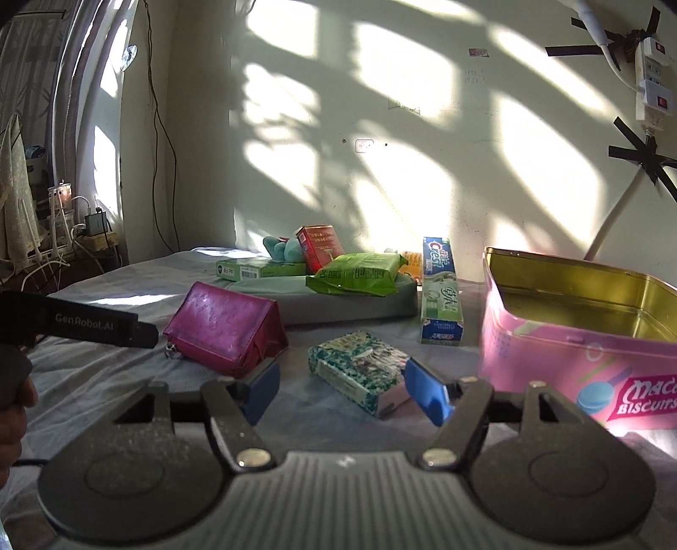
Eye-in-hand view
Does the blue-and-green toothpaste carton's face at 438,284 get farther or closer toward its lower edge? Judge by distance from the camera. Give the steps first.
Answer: Normal (right, down, forward): [-0.05, -0.88, -0.48]
Result: Closer.
